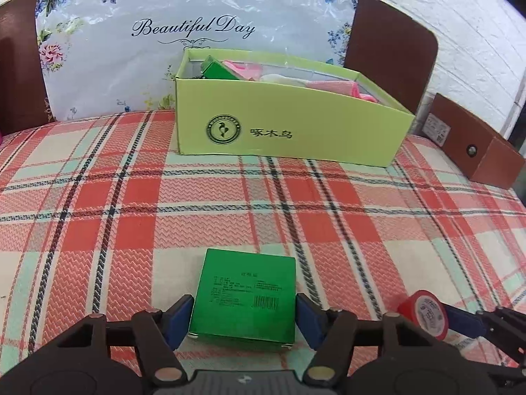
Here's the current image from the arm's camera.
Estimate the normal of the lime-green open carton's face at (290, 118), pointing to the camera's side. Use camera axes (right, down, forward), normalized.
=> (0.16, 0.71, -0.68)
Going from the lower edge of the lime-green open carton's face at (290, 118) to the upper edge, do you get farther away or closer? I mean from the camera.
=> closer
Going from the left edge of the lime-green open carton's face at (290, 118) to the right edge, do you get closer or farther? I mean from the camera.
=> farther
